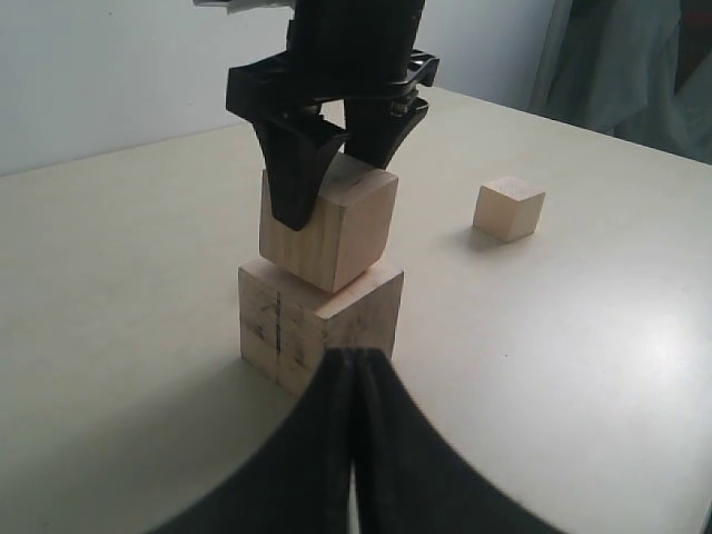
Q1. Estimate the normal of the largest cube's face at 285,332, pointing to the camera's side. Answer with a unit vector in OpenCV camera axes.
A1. (-0.64, 0.38, -0.67)

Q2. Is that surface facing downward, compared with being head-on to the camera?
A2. yes

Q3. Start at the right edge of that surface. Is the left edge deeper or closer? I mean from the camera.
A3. deeper

